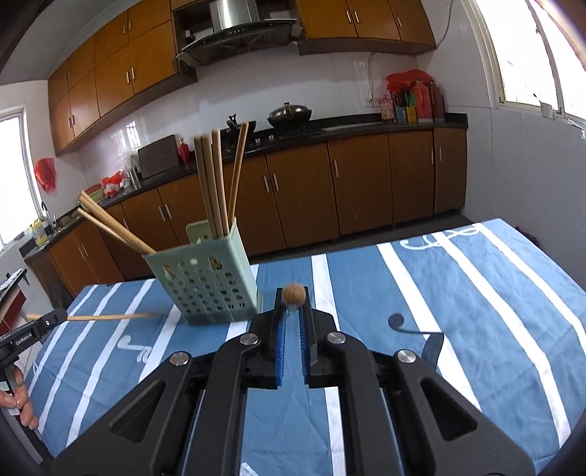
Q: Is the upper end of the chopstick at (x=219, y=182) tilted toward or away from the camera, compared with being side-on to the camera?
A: Toward the camera.
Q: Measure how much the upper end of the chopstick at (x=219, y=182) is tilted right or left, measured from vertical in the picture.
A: Left by 6 deg.
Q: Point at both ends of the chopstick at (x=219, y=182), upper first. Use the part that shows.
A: (x=215, y=129) and (x=226, y=236)
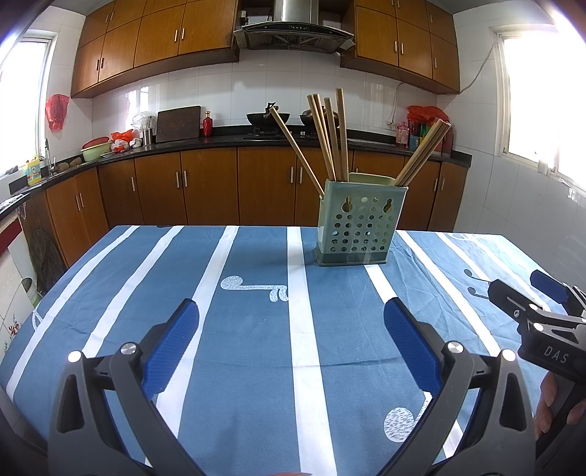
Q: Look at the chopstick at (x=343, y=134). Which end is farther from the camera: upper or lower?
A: The lower end.
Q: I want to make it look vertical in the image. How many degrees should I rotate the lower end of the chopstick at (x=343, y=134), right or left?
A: Turn it left by 4 deg.
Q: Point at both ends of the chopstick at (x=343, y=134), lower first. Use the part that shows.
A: (x=345, y=181) and (x=339, y=88)
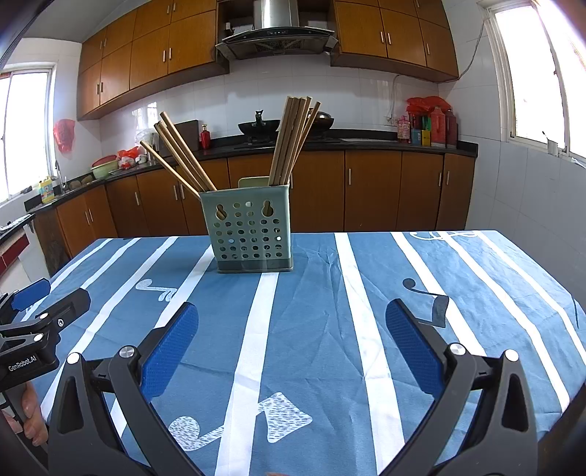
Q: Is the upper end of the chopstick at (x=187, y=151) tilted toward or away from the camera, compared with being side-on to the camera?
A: Toward the camera.
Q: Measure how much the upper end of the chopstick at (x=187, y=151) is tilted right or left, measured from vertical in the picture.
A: Left by 33 deg.
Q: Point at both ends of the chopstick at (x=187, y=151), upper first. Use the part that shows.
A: (x=161, y=112) and (x=214, y=191)
